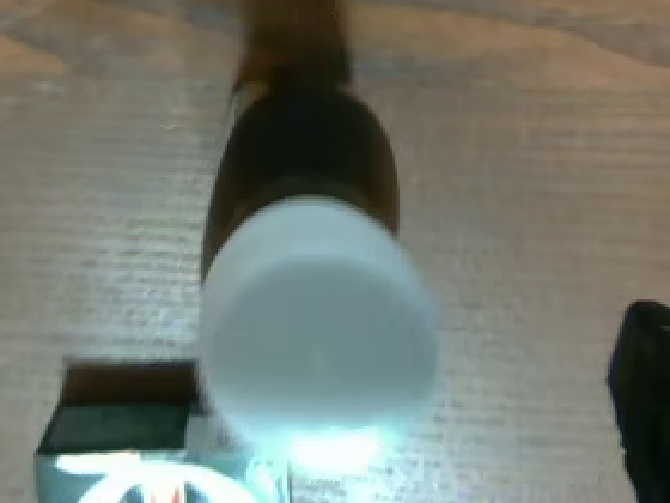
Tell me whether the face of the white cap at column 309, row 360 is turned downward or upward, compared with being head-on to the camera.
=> downward
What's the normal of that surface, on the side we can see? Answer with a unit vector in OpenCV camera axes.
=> [0.02, 0.20, -0.98]
